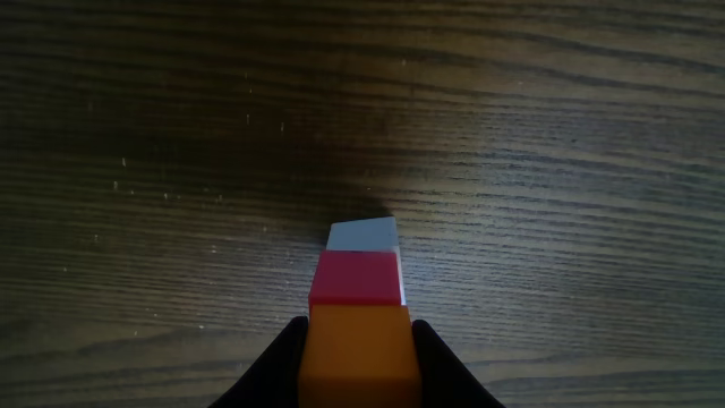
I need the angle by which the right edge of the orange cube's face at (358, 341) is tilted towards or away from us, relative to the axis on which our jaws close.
1 deg away from us
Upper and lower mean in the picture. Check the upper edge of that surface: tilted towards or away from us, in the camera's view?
Away from us
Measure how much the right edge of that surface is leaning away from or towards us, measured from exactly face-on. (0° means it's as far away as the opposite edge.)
1 deg away from us
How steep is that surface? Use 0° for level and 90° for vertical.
88 deg
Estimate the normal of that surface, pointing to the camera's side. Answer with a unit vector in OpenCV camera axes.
(0.02, -0.93, -0.37)
